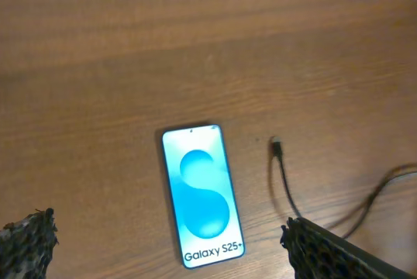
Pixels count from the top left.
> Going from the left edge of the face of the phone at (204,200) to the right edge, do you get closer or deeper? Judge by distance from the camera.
deeper
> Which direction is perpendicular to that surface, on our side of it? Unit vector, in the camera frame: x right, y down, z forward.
(0.26, -0.17, -0.95)
